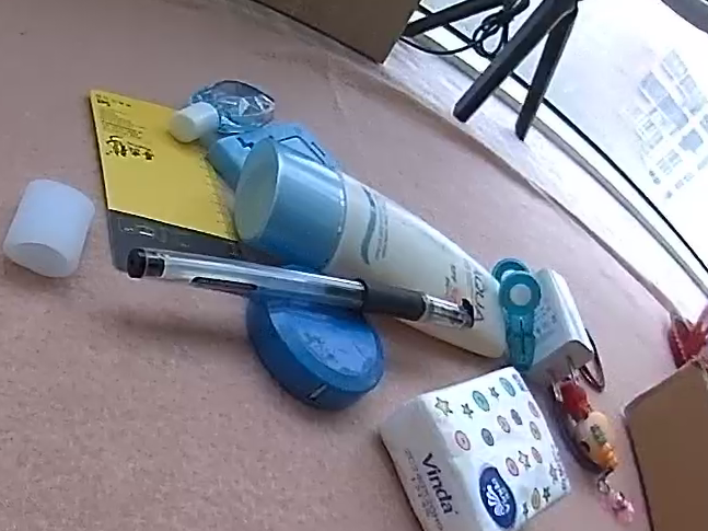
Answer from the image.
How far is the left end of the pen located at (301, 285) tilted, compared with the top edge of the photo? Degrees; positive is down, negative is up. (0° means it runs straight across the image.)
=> -9
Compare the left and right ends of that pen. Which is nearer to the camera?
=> the left end
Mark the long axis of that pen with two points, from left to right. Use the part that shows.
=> (125, 262) and (473, 319)
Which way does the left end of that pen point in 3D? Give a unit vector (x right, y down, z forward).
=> [-0.72, -0.13, -0.68]
